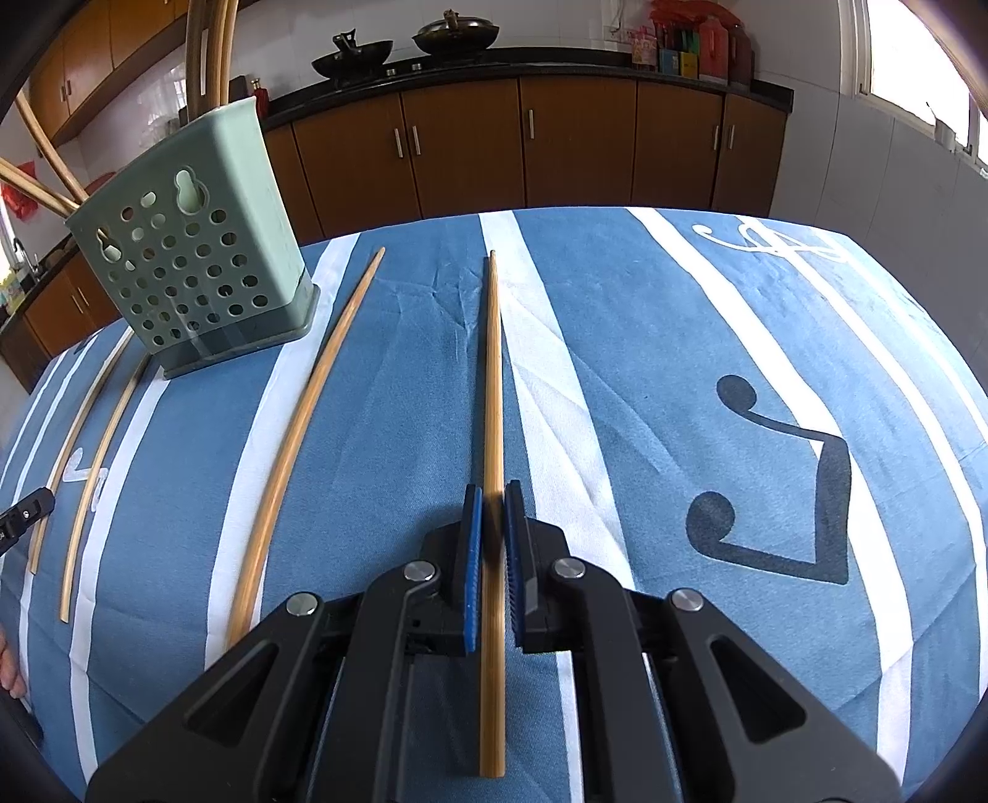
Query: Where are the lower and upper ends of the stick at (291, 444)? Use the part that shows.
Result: (235, 651) and (384, 248)
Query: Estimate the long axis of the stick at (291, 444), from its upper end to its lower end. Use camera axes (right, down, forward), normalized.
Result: [-0.05, 0.77, -0.63]
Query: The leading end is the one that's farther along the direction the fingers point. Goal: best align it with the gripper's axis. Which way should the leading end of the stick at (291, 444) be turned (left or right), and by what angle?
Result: Turn it 4 deg left
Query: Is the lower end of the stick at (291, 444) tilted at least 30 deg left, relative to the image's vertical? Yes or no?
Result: No
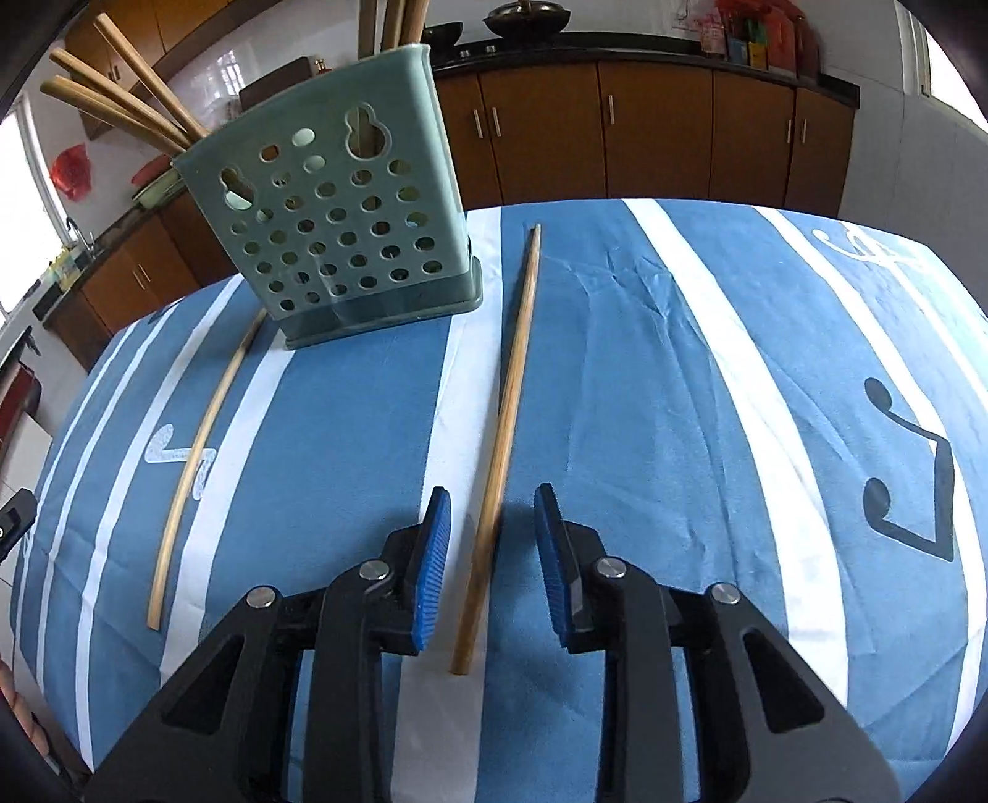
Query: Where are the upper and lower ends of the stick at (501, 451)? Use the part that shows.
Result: (539, 224) and (459, 675)
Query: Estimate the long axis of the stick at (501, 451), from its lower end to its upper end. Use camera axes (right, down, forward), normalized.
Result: [0.16, -0.80, 0.58]
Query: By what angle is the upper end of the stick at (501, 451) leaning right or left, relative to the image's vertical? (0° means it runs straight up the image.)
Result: 10 deg right
